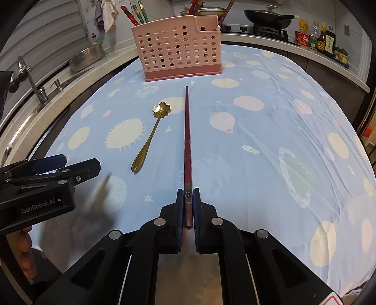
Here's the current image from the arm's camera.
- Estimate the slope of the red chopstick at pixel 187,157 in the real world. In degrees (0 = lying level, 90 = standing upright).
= 2 deg
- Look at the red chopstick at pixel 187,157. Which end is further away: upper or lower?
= the upper end
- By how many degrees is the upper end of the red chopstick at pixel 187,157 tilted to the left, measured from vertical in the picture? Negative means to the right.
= 1
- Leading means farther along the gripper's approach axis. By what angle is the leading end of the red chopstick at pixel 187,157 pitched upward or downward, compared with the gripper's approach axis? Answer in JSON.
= {"direction": "up", "degrees": 37}
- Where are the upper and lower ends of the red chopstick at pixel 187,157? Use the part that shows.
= 186,85 and 188,229
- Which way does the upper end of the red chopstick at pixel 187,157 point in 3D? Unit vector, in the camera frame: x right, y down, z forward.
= [-0.01, -0.77, 0.64]
